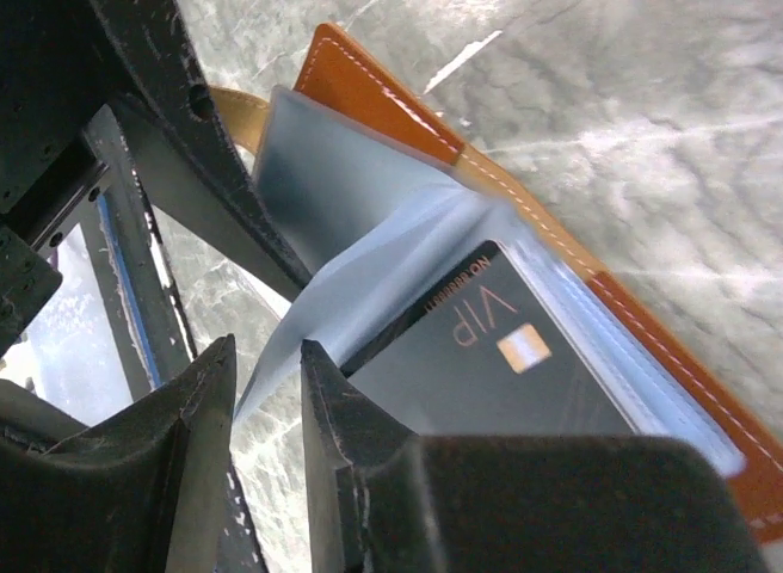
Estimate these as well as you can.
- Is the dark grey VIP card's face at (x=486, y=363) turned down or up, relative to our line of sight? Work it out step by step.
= Normal (right, down, forward): x=-0.62, y=0.20, z=-0.76
Result: down
